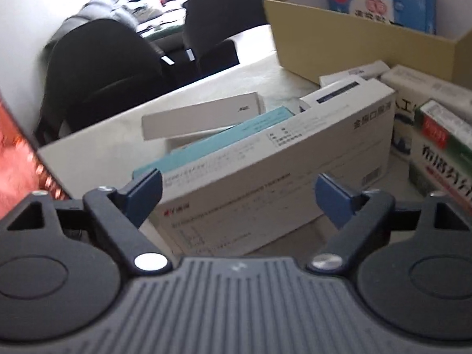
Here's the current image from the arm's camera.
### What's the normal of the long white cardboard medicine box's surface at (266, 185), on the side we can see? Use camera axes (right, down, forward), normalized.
x=0.35, y=0.62, z=-0.70

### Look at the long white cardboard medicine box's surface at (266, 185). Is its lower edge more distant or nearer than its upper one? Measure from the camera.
More distant

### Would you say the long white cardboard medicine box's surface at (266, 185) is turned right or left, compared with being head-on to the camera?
Right

